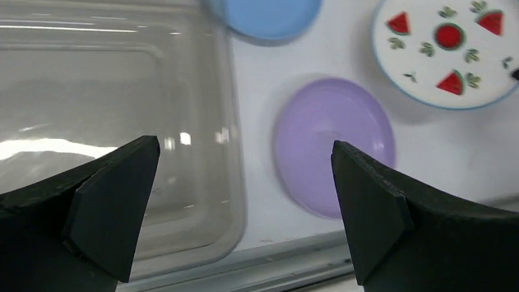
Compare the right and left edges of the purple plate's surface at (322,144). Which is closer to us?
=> Left
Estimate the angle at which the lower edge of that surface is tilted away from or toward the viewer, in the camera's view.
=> Toward by 5°
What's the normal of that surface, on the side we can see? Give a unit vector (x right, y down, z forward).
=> [0.36, -0.06, -0.93]
